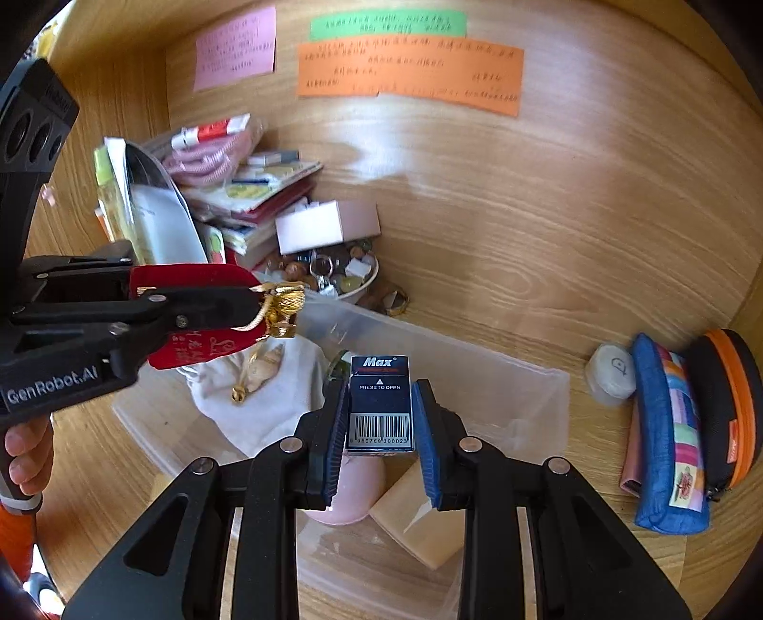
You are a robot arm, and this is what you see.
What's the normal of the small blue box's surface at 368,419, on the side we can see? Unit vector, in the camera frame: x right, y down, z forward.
[-0.04, -0.70, -0.71]
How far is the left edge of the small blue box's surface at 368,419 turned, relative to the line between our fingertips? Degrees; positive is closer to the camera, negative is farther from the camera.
-3
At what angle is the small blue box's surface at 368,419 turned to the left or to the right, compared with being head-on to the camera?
left by 5 degrees
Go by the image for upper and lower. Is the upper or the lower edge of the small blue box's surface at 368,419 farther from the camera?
upper
